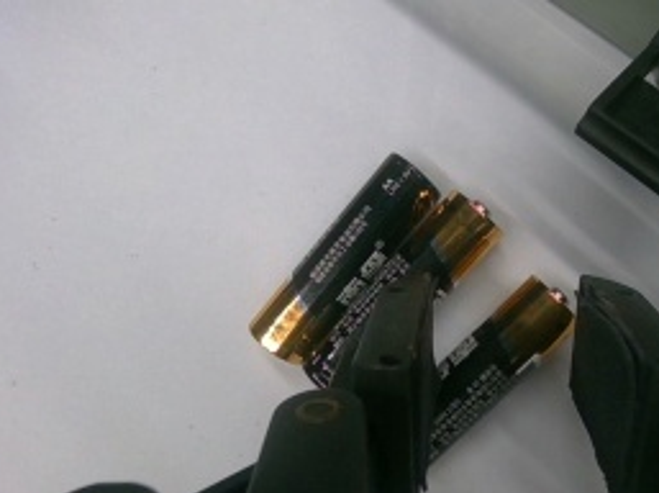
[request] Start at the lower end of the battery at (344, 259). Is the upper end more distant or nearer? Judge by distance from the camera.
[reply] Nearer
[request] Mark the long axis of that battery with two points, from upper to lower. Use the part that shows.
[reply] (419, 172) and (268, 348)
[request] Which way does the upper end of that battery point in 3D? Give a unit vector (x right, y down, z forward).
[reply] (0.63, -0.76, -0.16)
